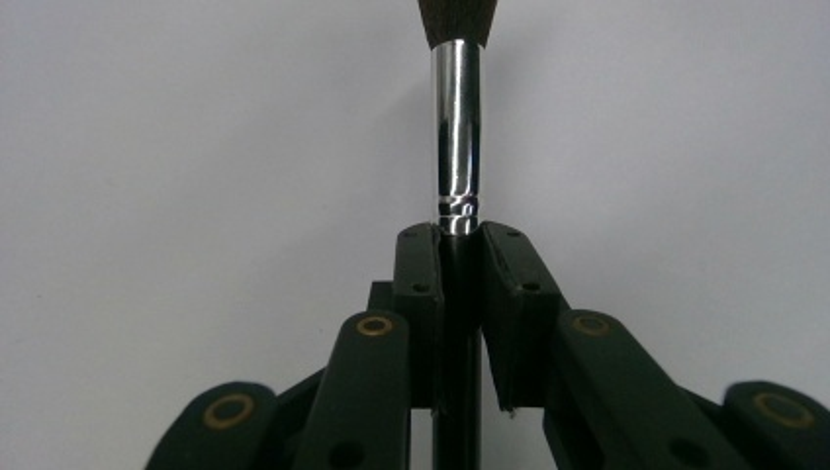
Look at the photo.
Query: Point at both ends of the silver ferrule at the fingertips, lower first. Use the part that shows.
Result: [459, 234] and [457, 40]
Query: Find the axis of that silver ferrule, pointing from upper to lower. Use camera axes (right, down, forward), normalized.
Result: (0.01, 1.00, 0.02)
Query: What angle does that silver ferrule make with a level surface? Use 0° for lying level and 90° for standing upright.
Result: 11°
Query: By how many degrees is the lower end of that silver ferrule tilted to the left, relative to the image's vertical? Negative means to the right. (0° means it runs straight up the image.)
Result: -1
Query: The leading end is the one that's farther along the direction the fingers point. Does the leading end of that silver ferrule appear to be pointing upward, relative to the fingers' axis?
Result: yes
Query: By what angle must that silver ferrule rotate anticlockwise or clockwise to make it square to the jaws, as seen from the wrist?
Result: turn it 1° clockwise
